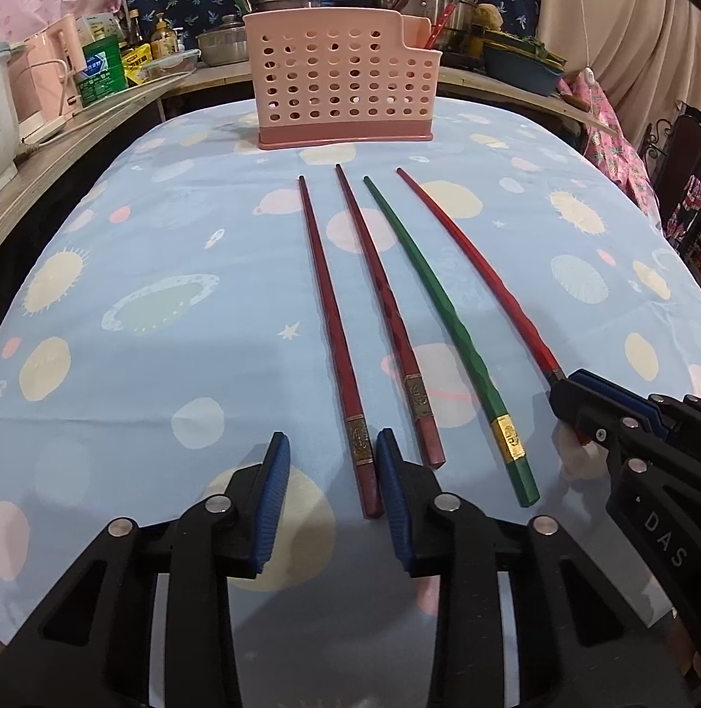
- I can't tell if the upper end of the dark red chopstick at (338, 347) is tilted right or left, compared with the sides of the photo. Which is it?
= left
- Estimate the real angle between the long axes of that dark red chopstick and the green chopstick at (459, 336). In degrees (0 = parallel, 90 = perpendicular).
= 3°
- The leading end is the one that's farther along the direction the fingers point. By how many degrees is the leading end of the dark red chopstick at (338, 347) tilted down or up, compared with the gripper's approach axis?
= up by 41°
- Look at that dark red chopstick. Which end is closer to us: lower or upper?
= the lower end
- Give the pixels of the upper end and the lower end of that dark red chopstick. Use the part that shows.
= (300, 176) and (375, 518)
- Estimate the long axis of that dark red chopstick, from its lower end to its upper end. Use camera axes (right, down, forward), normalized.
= (-0.20, -0.83, 0.53)
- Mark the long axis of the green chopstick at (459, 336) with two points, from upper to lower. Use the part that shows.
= (364, 177) and (531, 505)
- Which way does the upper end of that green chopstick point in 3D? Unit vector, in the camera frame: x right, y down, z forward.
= (-0.25, -0.82, 0.52)
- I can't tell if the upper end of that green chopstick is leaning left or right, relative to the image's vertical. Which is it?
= left
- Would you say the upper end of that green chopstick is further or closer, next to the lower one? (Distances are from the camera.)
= further
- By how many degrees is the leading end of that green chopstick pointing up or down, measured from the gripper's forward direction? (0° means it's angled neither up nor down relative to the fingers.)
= up by 41°
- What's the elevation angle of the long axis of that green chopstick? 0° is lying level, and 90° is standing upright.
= 0°
